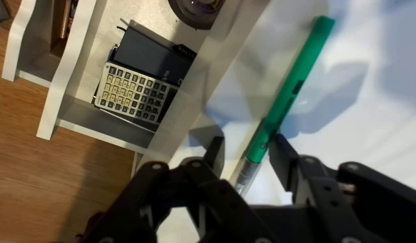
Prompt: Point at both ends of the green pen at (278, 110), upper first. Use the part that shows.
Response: (328, 17) and (235, 190)

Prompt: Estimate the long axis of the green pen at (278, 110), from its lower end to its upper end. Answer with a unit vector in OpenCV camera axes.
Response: (0.34, -0.84, -0.42)

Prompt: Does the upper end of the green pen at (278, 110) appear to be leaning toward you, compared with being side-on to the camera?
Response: yes

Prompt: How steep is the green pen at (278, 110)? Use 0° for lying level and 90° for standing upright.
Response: 1°

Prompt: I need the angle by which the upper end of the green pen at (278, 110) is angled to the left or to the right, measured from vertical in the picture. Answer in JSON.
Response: {"direction": "right", "degrees": 28}

